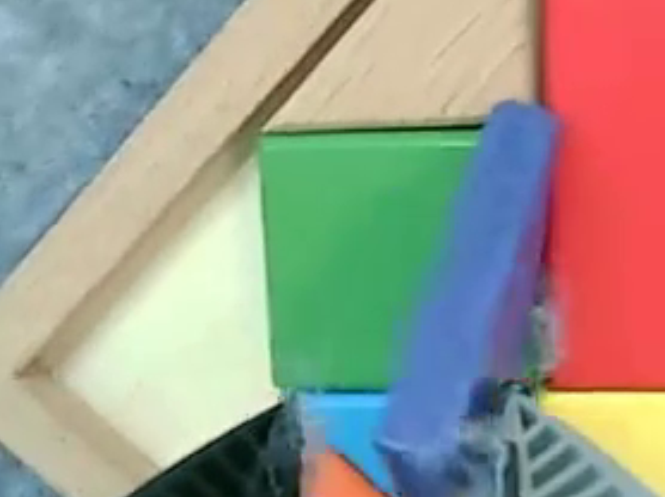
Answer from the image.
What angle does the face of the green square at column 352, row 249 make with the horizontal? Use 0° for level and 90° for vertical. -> 2 degrees
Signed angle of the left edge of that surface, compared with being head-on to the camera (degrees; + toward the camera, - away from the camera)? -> -9
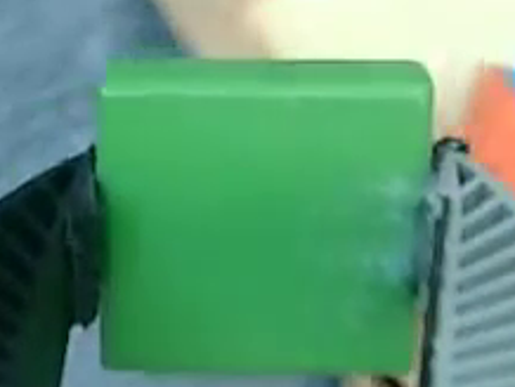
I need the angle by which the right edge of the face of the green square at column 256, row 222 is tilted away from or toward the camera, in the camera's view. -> away by 7 degrees
